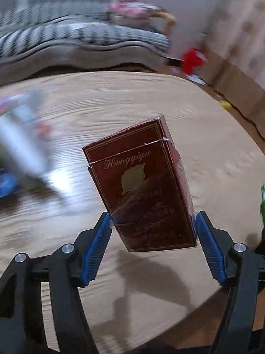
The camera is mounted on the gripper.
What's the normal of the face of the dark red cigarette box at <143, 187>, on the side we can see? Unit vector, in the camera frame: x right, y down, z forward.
[-0.25, 0.30, -0.92]

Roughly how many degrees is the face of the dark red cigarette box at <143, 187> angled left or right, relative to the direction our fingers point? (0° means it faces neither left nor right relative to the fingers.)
9 degrees left

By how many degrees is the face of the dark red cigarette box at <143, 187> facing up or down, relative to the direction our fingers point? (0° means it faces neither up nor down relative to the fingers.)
1 degree down

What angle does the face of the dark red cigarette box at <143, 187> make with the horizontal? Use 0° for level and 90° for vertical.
58 degrees

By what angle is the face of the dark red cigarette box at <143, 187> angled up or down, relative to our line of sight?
21 degrees down

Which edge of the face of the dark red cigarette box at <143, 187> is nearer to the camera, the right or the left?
right

